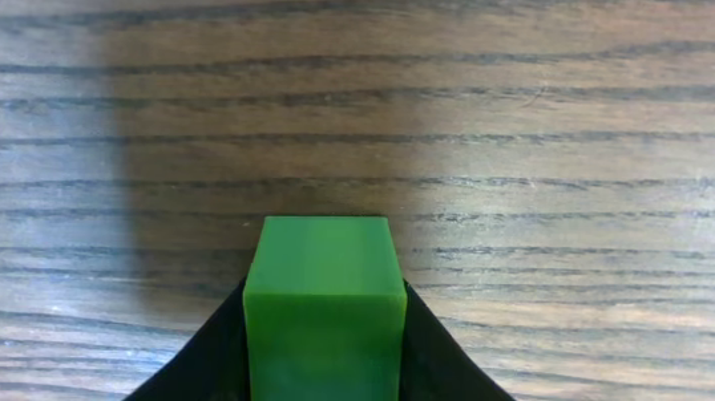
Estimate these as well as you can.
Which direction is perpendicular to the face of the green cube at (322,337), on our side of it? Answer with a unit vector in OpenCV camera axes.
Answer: x=0.08, y=0.37, z=-0.93
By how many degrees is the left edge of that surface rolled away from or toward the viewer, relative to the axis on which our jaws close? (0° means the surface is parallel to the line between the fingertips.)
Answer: 5° toward the viewer
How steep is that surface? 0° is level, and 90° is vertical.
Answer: 1°
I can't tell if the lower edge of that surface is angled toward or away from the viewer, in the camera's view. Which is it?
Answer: away from the viewer
